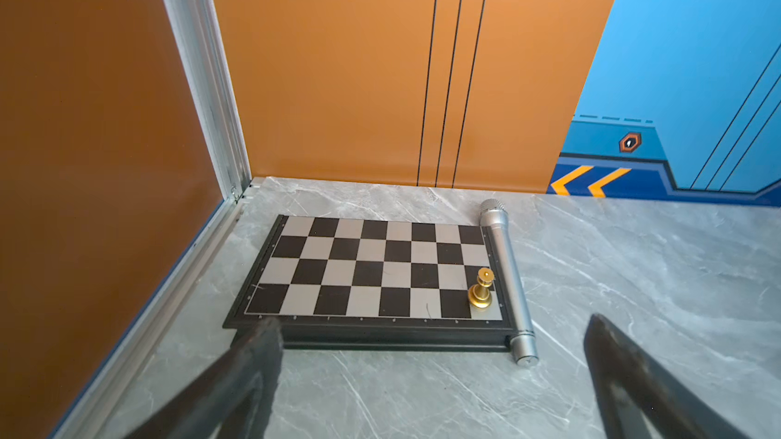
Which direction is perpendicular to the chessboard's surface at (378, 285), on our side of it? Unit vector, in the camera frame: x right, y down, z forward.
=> [0.03, -0.72, -0.69]
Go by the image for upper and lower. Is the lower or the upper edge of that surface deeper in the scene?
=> Upper.
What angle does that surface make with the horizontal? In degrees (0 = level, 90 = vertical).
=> 1°.
